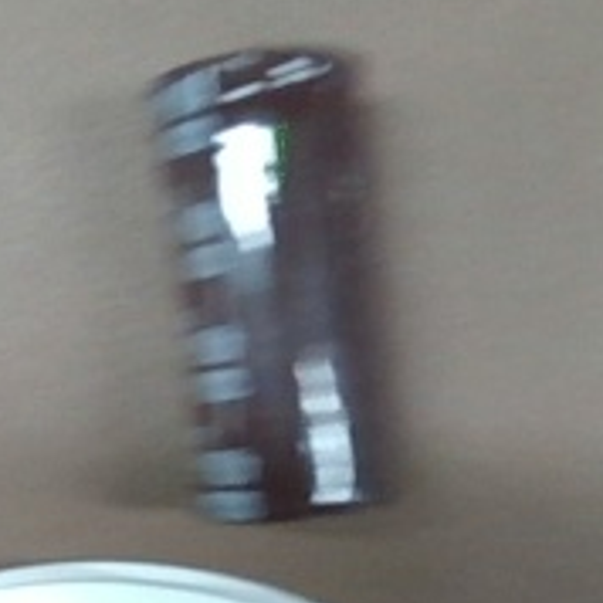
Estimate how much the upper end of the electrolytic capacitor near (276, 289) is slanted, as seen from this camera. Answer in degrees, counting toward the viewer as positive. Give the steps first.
Ends: upper (256, 49); lower (294, 517)
Axis, lower to upper (right, down, forward): x=-0.08, y=-1.00, z=0.00
Result: -1
